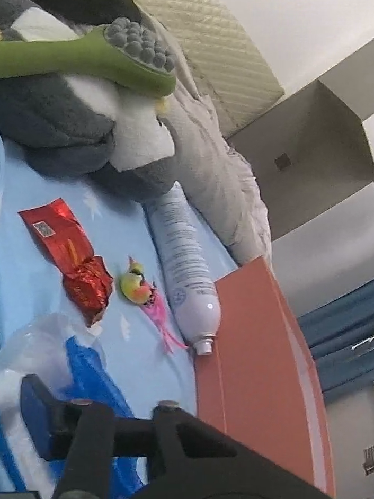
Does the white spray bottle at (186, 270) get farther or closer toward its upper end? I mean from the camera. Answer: farther
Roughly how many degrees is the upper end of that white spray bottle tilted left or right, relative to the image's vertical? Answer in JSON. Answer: {"direction": "left", "degrees": 15}
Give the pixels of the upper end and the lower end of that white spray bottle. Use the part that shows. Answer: (160, 188) and (205, 355)
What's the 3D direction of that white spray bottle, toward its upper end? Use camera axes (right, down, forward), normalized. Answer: [-0.26, -0.84, 0.48]
